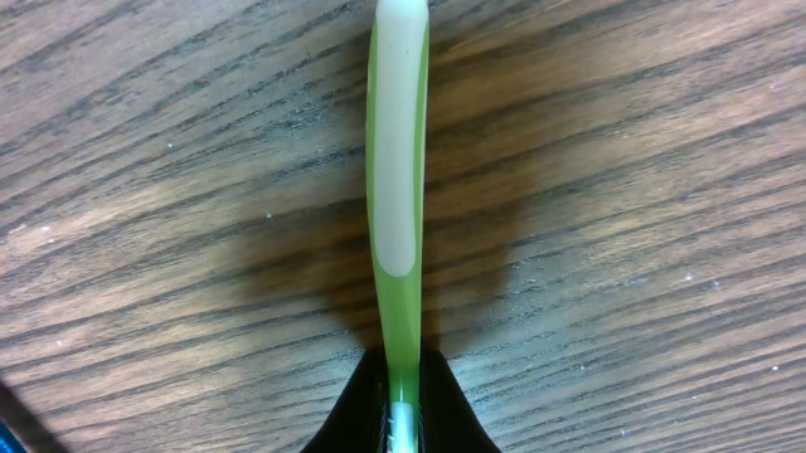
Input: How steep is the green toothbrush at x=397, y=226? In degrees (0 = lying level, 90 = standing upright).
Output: 4°
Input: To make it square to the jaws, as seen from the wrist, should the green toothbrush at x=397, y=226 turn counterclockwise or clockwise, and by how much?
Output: Turn it 2° CW
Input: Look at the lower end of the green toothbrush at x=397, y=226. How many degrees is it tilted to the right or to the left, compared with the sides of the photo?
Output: 2° right
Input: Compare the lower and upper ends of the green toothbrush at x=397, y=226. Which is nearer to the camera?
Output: Upper
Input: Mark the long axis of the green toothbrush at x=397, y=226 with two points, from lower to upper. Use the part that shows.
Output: x=405, y=452 and x=390, y=0
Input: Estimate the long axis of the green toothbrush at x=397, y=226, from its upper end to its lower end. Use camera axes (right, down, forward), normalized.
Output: x=0.03, y=0.95, z=0.32
